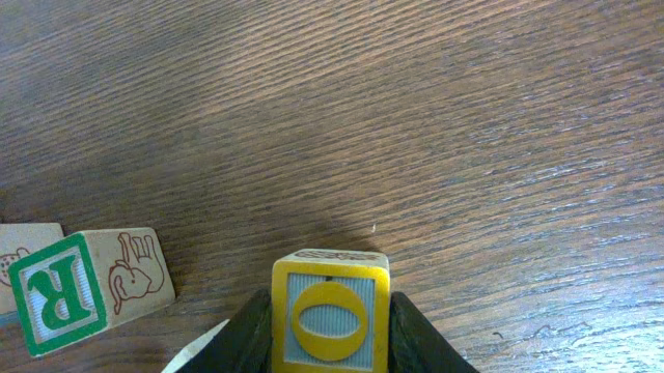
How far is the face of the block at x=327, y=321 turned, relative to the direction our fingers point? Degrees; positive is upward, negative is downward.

31

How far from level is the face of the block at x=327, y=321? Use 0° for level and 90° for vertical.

5 degrees

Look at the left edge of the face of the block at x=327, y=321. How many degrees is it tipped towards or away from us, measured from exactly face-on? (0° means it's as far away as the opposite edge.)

6 degrees away

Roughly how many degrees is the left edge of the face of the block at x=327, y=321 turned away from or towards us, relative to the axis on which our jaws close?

5 degrees away

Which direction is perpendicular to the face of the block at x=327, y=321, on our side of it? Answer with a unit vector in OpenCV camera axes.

x=-0.08, y=-0.12, z=-0.99

